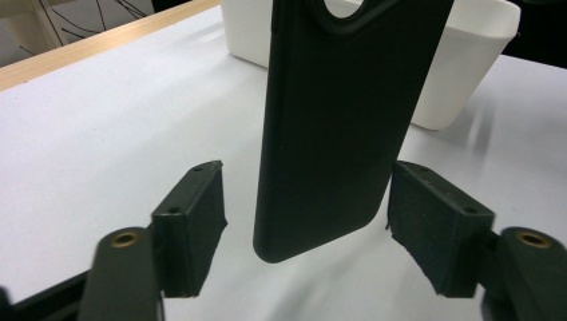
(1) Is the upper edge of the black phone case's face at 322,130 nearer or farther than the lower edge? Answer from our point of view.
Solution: nearer
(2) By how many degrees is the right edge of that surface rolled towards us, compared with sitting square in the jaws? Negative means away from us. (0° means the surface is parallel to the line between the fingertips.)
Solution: -30
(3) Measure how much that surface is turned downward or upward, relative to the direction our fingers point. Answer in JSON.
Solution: {"direction": "down", "degrees": 13}
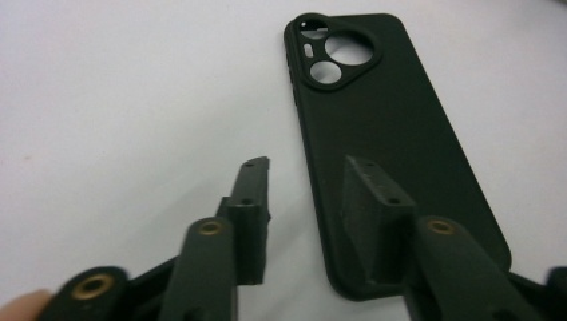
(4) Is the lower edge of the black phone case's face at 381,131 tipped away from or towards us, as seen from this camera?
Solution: towards
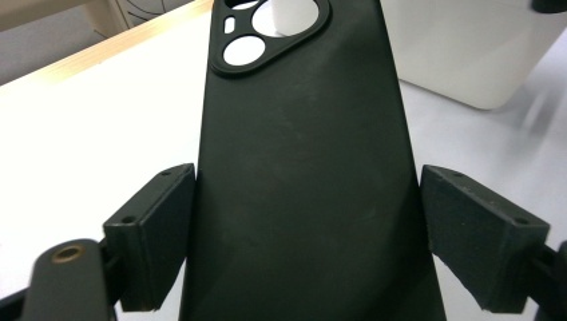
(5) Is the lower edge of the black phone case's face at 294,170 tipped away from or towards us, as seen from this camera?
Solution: towards
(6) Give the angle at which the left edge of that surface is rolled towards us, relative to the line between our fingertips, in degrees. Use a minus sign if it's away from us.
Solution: -1
